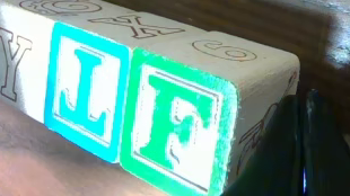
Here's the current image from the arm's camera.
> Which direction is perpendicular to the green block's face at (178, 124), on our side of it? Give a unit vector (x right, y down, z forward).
x=-0.65, y=0.20, z=-0.73
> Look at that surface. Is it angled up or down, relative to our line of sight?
down
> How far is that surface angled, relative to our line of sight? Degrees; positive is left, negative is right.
42
